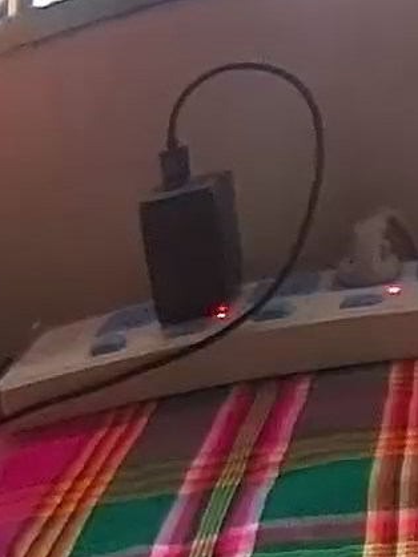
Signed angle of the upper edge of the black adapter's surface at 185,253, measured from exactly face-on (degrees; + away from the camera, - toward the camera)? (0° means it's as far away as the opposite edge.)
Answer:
-15
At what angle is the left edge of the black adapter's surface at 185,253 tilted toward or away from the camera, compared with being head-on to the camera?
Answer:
2° away
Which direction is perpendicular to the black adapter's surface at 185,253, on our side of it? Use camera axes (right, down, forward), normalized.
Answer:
[-0.01, 0.28, -0.96]
